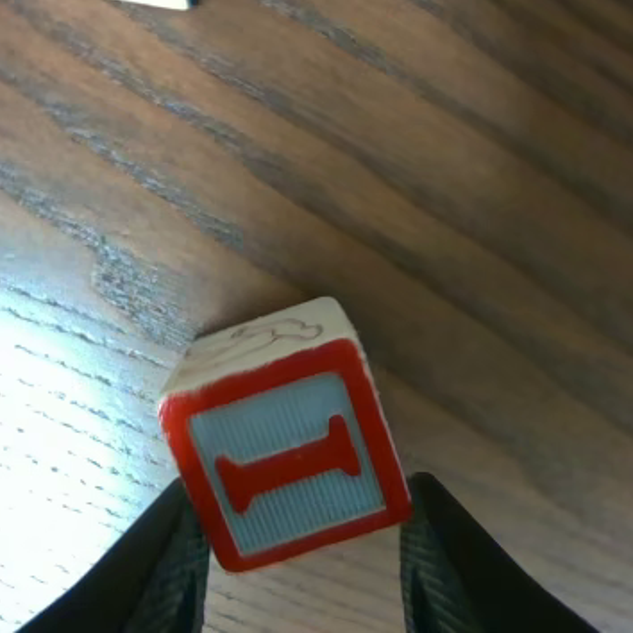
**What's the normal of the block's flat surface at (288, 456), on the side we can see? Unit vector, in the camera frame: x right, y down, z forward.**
[0.05, 0.10, -0.99]

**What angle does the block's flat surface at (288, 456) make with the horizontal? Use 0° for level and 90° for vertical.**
6 degrees

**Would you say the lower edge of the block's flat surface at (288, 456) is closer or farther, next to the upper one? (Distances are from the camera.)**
farther

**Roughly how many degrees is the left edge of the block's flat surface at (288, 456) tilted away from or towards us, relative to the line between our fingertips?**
towards by 1 degree

